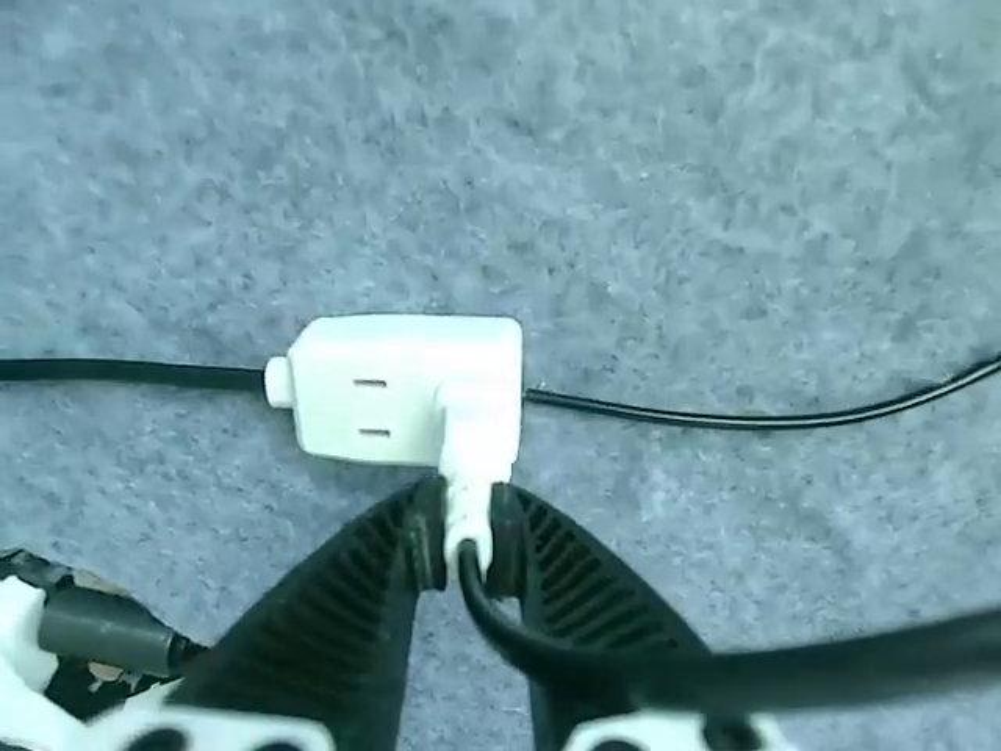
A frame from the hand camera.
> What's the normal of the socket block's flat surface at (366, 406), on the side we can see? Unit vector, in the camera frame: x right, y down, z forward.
[-0.08, 0.37, -0.92]
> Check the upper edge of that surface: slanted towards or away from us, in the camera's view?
Towards
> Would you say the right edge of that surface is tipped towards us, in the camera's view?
Yes
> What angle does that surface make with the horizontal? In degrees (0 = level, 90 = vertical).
2°
